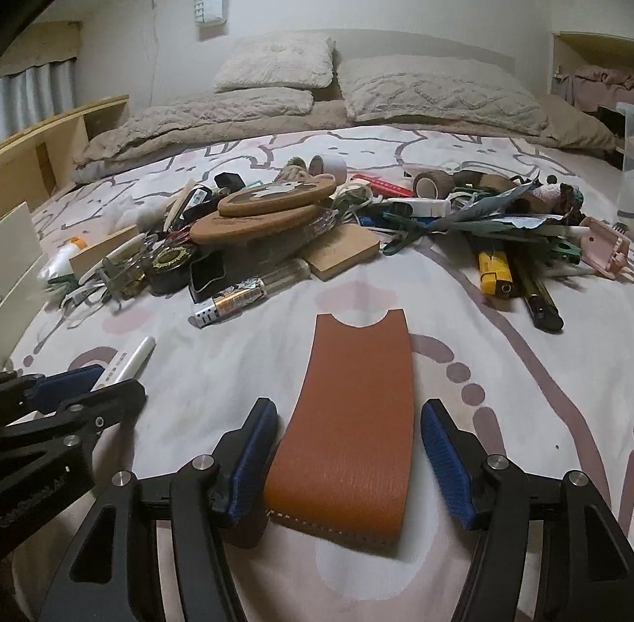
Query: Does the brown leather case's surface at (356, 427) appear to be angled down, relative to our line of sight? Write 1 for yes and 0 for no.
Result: 0
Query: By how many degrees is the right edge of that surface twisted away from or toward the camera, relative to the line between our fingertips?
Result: Toward by 5 degrees.
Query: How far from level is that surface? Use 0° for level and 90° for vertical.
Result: 7 degrees.
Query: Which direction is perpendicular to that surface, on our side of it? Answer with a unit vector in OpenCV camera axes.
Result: [-0.14, -0.82, -0.55]
